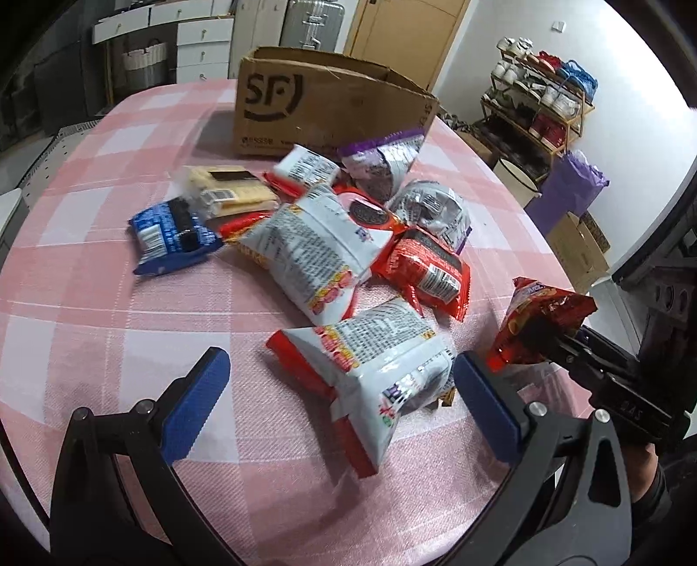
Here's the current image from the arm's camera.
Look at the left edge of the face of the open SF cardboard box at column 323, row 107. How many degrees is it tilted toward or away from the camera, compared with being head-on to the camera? 5° toward
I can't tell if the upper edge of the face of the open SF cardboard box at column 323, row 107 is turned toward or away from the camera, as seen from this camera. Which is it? toward
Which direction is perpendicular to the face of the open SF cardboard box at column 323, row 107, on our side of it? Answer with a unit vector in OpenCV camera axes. (0.15, 0.85, -0.51)
